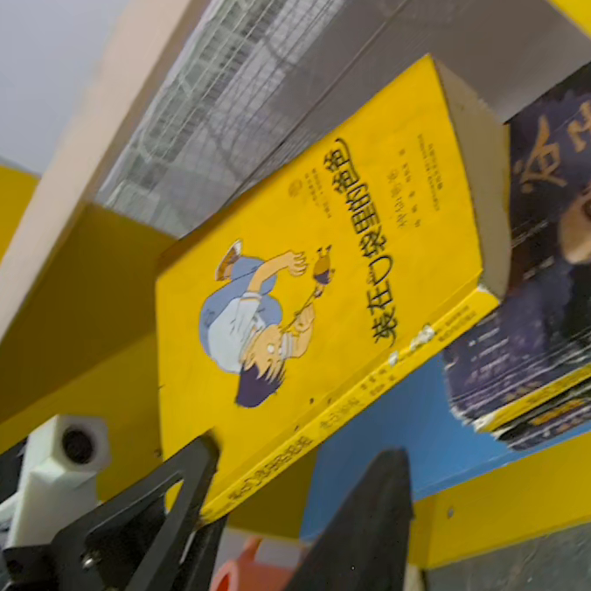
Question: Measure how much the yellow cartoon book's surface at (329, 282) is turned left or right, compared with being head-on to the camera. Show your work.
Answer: Normal (right, down, forward): x=-0.77, y=-0.25, z=-0.59
Result: 50° left

